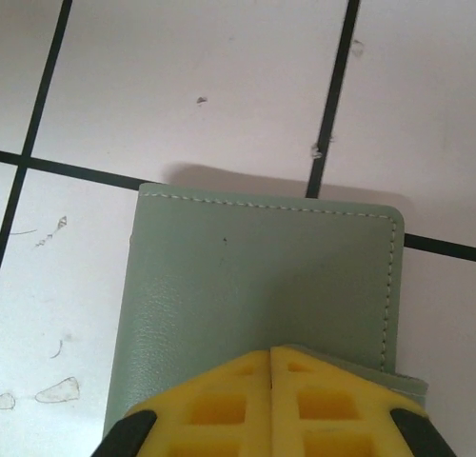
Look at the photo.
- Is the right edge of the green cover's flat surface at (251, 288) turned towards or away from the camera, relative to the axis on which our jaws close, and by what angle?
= 4° towards.
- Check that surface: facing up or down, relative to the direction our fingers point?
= Up.
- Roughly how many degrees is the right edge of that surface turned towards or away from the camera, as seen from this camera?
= 7° towards.
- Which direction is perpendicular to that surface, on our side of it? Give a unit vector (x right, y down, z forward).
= x=-0.16, y=-0.13, z=-0.98
